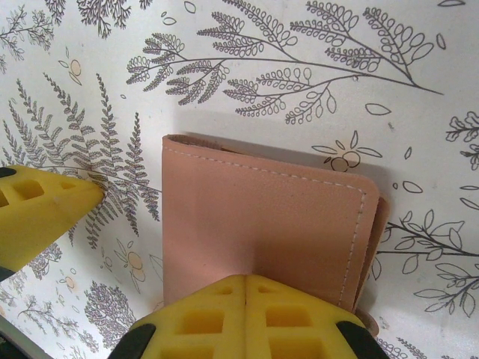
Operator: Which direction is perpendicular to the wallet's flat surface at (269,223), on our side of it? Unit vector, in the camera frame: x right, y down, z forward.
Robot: x=-0.49, y=0.27, z=-0.83
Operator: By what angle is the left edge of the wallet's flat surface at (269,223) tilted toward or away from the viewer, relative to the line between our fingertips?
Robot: Away by 29 deg.
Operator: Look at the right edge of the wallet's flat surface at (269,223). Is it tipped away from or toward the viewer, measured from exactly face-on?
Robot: Toward.
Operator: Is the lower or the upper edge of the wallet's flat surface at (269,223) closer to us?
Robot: Upper.
